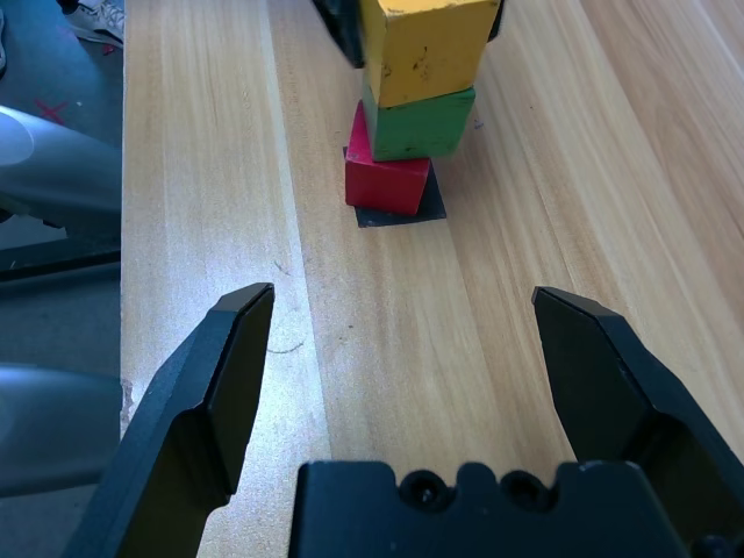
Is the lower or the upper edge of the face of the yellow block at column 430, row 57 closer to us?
upper
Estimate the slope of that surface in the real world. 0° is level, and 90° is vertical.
87°
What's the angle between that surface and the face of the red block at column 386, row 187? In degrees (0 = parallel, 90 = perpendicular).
25°
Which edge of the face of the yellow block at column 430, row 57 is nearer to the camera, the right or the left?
left
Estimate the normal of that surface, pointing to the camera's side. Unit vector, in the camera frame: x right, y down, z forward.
(0.29, 0.87, -0.40)
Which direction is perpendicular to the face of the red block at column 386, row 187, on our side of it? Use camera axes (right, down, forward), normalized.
(-0.14, 0.88, -0.45)
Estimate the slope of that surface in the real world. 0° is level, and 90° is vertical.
86°
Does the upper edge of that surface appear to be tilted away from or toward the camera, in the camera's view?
toward
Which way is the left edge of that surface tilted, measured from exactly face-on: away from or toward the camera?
away
